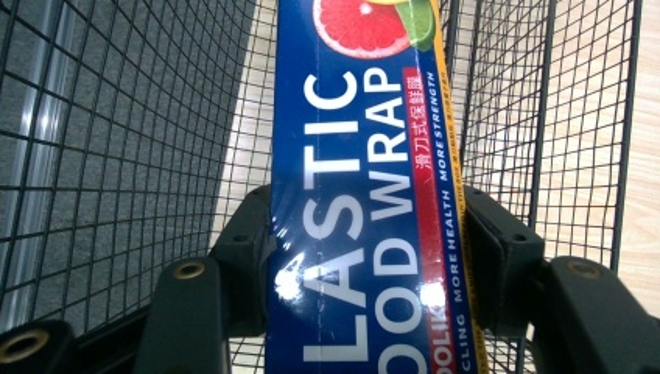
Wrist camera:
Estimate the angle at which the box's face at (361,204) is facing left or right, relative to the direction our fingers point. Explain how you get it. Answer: Normal (right, down, forward): [-0.06, -0.26, -0.96]
Fingers: [0.00, -0.32, 0.95]
Result: 4° left
